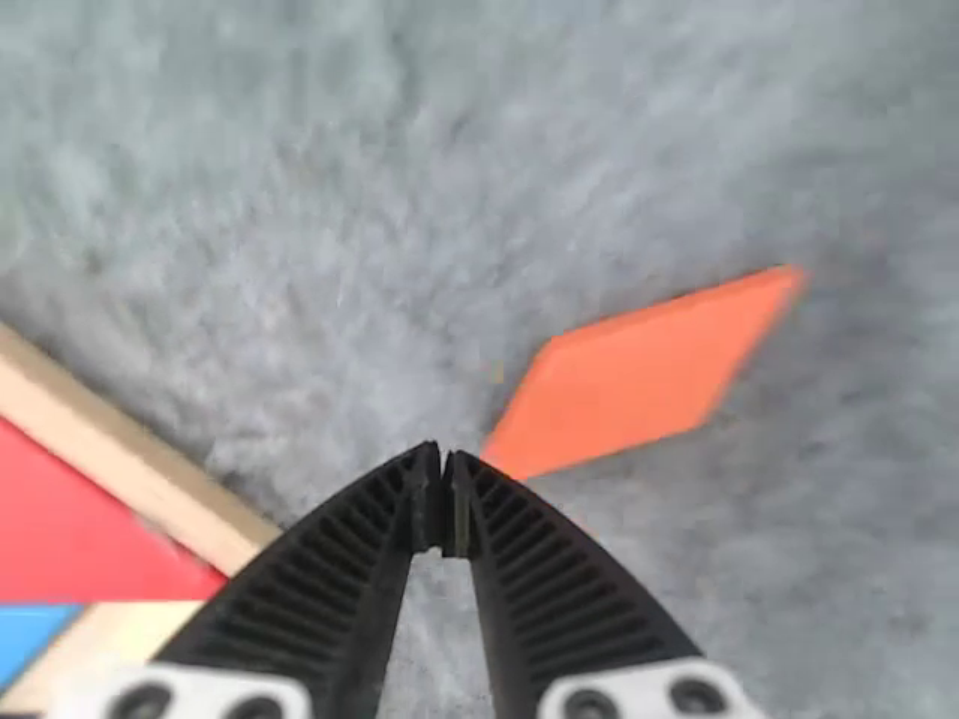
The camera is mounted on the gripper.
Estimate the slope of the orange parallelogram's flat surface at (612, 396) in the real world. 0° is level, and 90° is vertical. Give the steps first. Normal (right, down, forward): x=0.08, y=0.34, z=-0.94
Up: x=0.08, y=0.34, z=-0.94
Result: 0°.
